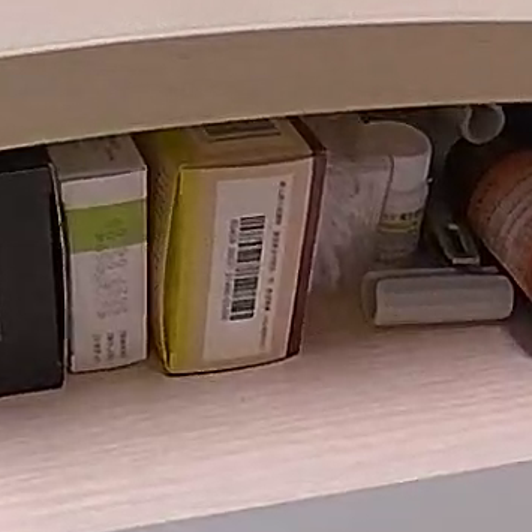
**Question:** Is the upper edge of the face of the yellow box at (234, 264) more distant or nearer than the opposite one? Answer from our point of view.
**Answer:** nearer

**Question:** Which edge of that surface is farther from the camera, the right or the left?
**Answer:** right

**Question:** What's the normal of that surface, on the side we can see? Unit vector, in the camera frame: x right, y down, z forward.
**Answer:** [0.37, 0.57, -0.73]

